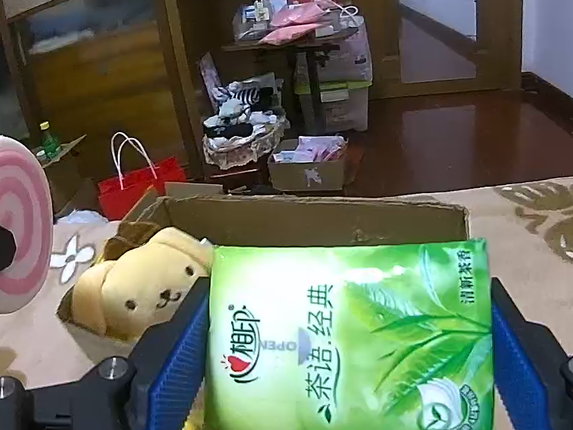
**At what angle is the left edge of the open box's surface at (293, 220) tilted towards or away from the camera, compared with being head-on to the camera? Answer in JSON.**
{"direction": "away", "degrees": 22}

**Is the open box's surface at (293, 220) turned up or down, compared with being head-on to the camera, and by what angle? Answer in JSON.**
{"direction": "down", "degrees": 33}

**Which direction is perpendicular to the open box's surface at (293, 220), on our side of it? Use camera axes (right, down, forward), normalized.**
(-0.33, 0.51, -0.80)

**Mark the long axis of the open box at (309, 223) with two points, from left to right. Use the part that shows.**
(151, 218) and (469, 222)

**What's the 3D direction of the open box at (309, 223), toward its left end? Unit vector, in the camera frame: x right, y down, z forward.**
(-0.92, -0.01, 0.38)

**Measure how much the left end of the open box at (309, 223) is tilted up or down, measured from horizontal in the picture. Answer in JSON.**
{"direction": "up", "degrees": 1}

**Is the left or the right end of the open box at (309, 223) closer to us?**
The right end.

